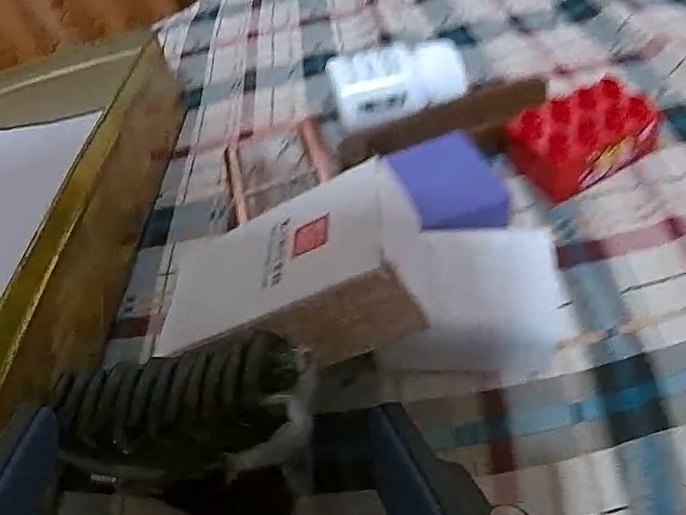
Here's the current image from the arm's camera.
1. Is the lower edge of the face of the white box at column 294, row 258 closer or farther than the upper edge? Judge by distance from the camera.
closer
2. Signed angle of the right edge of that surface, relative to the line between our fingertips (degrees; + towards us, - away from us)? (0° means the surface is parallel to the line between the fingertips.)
43
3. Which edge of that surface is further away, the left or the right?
the left edge
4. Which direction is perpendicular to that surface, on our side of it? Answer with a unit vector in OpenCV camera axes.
x=-0.53, y=-0.57, z=-0.62
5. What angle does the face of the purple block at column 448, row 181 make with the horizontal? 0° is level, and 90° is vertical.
1°
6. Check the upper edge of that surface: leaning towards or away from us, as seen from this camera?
away from us
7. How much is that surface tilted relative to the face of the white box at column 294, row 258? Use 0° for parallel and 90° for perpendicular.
22°
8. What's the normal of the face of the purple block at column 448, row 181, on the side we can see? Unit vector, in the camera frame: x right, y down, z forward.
x=-0.17, y=-0.65, z=-0.74
